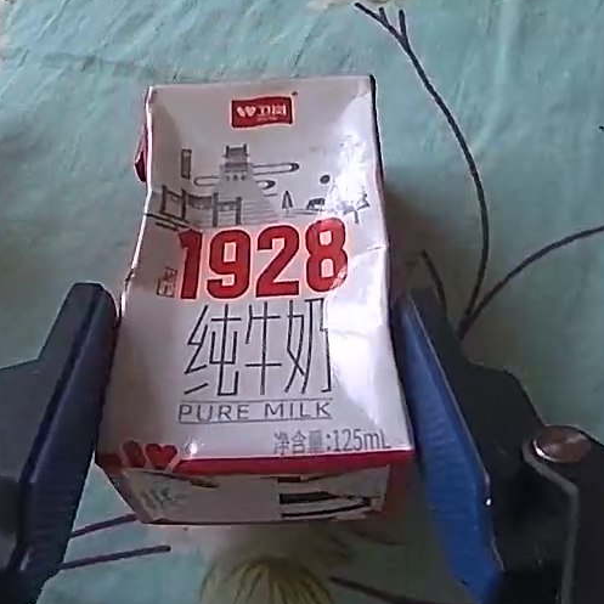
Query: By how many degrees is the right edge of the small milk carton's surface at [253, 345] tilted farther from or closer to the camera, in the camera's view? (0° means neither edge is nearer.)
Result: 6 deg closer to the camera.
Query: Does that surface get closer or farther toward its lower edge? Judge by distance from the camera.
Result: Closer.
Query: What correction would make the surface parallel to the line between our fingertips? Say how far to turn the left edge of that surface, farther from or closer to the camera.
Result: Turn it 6 deg closer to the camera.
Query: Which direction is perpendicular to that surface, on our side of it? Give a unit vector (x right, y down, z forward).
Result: (-0.04, -0.60, -0.80)
